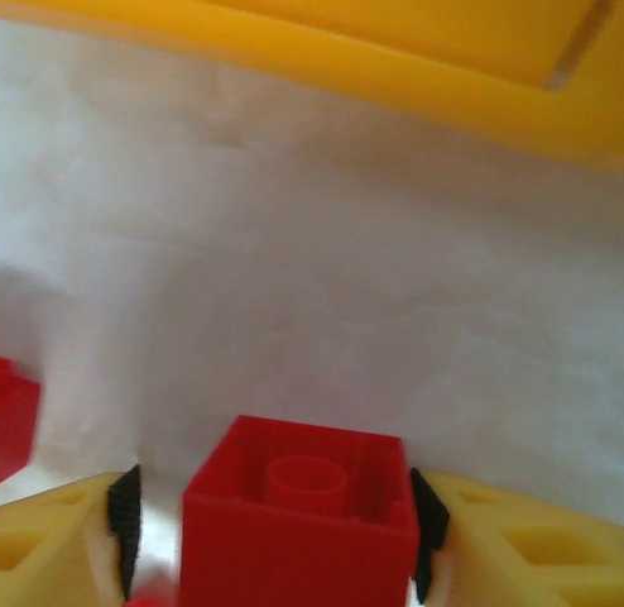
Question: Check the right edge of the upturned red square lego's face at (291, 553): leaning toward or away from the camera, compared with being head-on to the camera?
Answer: Toward.

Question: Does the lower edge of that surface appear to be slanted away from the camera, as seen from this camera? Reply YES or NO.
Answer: YES

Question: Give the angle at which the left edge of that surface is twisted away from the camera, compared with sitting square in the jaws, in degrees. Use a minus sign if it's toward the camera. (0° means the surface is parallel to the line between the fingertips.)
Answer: 10

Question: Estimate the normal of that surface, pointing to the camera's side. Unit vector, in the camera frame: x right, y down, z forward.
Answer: [-0.09, 0.12, -0.99]

